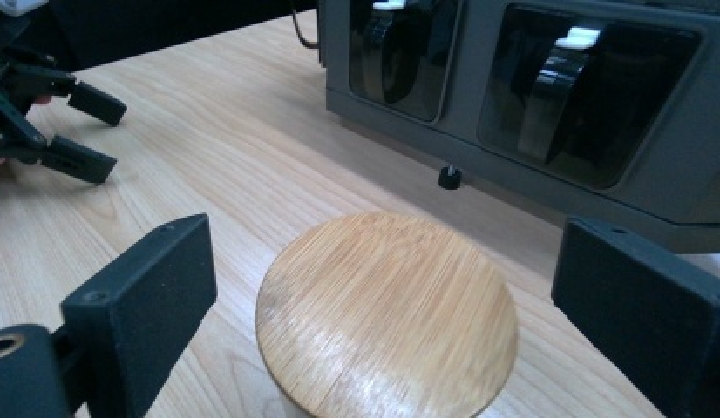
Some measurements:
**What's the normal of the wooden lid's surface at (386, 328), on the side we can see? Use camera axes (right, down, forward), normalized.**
(0.02, -0.75, -0.66)

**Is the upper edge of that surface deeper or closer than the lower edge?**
Deeper

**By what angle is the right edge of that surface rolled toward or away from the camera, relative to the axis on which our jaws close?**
0°

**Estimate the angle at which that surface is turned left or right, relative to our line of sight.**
5° right

